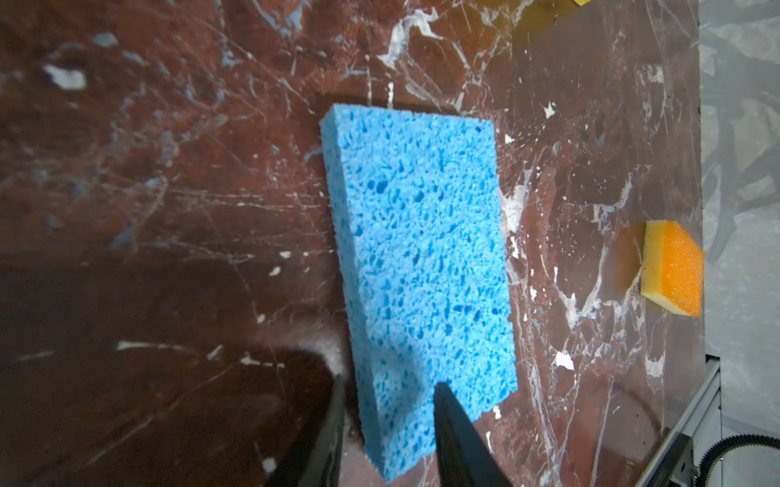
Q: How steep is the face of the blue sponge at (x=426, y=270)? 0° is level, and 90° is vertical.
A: 1 degree
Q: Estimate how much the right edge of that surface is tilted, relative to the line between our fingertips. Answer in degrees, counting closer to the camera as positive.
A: -30
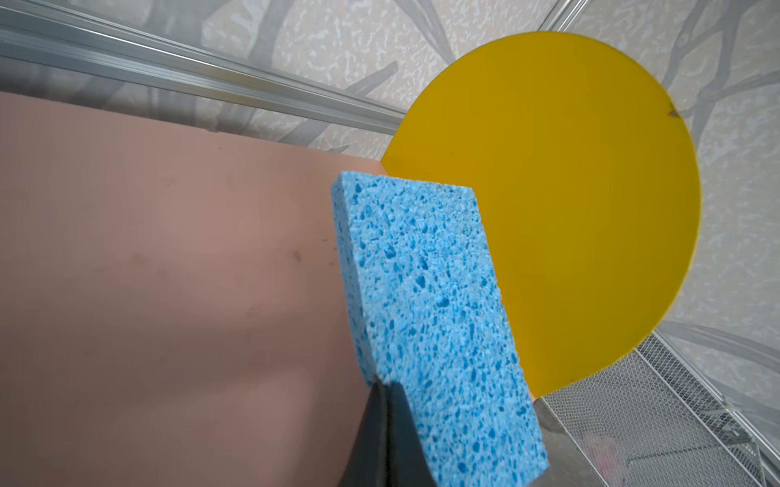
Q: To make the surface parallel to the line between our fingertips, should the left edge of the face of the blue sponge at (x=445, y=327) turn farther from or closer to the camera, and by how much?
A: Turn it 29 degrees farther from the camera
